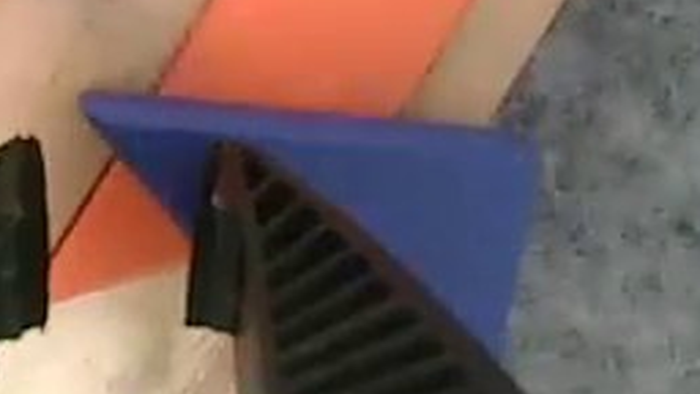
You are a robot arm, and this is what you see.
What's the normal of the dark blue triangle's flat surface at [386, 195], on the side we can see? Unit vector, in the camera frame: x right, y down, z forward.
[0.18, 0.43, -0.88]
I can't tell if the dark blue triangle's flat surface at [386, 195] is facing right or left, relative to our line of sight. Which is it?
Right
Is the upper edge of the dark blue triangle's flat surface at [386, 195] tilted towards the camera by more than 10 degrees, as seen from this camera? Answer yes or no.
Yes
